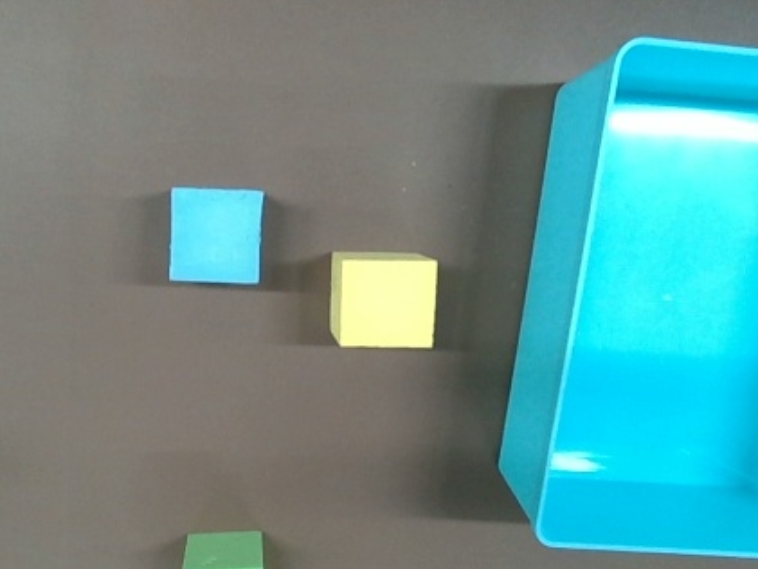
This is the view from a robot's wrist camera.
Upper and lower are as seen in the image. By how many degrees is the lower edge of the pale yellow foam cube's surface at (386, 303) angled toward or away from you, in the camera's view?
away from me by 5°
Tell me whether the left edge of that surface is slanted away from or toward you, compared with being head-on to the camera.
toward me
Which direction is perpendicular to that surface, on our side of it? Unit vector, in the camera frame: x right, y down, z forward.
x=0.19, y=0.07, z=-0.98
